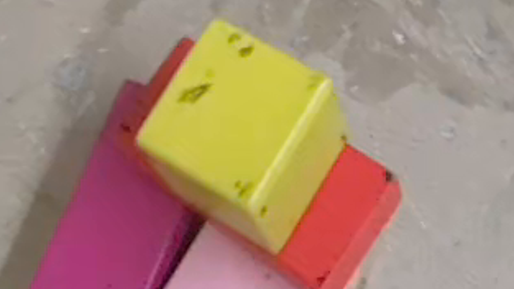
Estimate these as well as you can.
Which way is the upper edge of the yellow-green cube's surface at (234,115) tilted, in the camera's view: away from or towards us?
away from us
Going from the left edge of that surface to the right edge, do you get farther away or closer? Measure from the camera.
closer
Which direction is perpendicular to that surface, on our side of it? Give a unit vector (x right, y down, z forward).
[-0.16, -0.33, -0.93]
